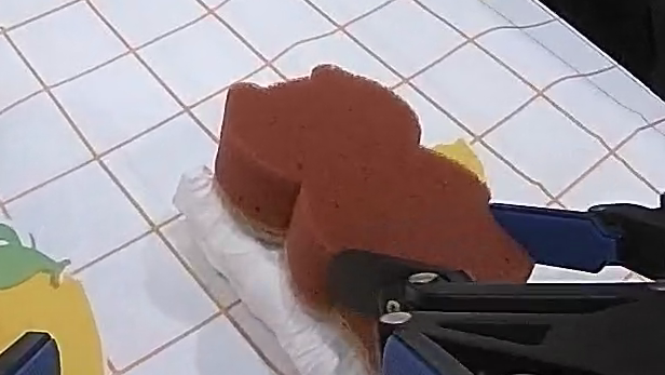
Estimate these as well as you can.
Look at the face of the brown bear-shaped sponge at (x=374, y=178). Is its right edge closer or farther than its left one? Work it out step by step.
Normal (right, down, forward): (0.23, -0.74, -0.64)
Result: Farther.
